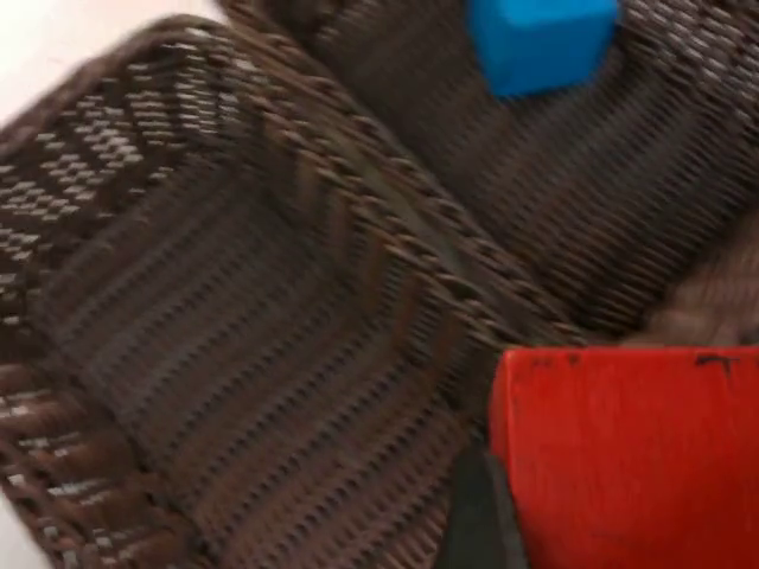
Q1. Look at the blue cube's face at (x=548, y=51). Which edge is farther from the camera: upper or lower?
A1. Lower

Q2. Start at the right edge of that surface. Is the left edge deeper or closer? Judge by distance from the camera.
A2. Closer

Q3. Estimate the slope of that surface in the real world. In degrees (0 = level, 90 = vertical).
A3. 86 deg

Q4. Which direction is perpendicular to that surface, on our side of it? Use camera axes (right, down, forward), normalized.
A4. x=0.19, y=0.91, z=-0.37

